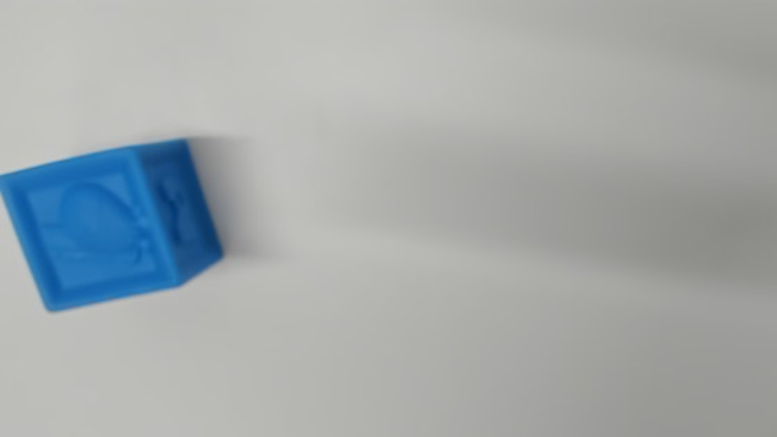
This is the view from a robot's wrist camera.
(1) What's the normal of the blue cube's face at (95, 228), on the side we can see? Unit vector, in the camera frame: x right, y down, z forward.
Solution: [-0.11, 0.12, -0.99]
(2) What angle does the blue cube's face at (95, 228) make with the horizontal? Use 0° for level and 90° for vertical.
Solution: 1 degree
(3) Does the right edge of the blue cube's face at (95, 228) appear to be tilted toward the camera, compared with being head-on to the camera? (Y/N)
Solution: Y
